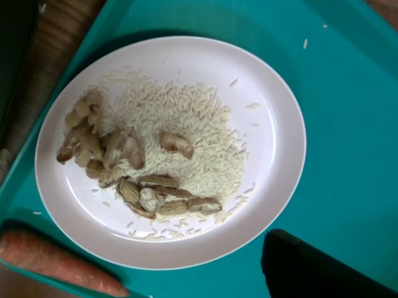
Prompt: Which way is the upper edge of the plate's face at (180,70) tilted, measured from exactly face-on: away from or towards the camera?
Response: Towards.

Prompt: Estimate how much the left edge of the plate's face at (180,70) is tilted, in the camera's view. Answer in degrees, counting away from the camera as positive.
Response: -13

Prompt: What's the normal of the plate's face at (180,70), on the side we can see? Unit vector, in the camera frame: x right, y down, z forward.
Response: [0.26, 0.48, -0.84]

